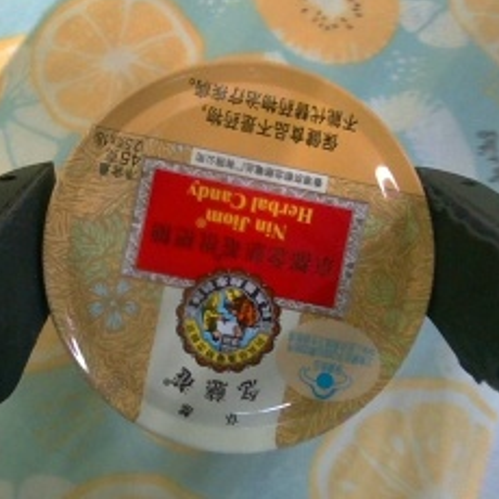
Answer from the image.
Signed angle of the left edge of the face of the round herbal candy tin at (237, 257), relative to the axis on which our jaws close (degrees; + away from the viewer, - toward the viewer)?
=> -3
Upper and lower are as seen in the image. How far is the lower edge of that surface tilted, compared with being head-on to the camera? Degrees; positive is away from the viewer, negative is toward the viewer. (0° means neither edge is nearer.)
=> 2
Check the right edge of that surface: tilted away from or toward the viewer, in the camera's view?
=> away from the viewer
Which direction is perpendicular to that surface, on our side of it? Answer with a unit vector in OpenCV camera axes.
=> (0.16, 0.02, -0.99)
